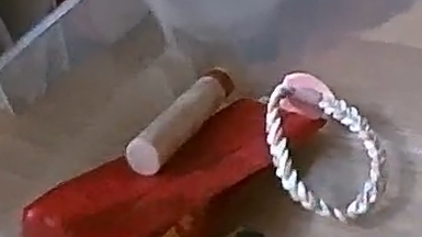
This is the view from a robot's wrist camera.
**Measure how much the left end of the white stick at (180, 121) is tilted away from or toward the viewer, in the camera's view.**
53° toward the viewer

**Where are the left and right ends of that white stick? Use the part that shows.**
(132, 169) and (228, 75)

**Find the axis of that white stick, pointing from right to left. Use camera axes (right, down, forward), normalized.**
x=-0.40, y=0.41, z=-0.82

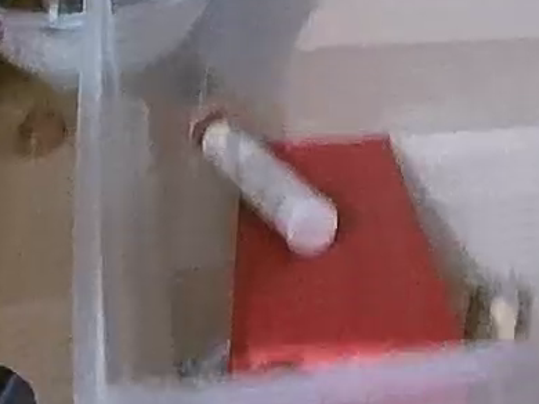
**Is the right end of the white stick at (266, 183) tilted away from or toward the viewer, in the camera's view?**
toward the viewer

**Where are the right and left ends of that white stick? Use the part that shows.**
(331, 245) and (201, 120)

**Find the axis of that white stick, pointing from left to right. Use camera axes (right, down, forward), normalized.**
x=0.43, y=0.43, z=-0.80

